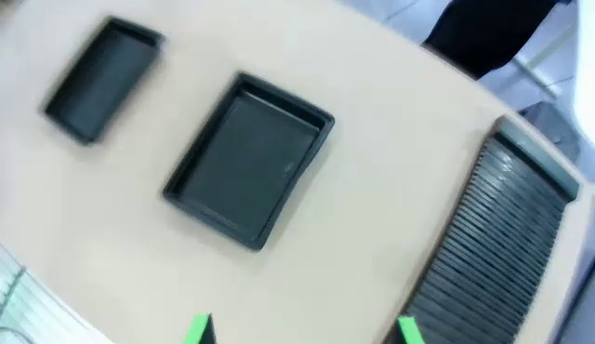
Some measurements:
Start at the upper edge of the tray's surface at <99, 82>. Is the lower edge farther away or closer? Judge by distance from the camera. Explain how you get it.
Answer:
Normal (right, down, forward): x=0.04, y=-0.24, z=-0.97
Result: closer
